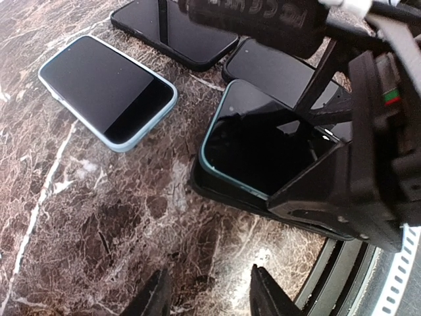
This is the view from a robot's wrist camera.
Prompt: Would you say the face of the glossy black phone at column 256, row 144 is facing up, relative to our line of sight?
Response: Yes.

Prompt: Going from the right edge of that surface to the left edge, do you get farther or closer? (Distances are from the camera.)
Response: Closer.

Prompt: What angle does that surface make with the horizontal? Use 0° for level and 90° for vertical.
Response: 11 degrees.

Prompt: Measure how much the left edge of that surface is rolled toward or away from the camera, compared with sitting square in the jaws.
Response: 17 degrees toward.

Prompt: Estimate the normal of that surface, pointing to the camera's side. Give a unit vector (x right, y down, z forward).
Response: [0.29, -0.32, -0.90]

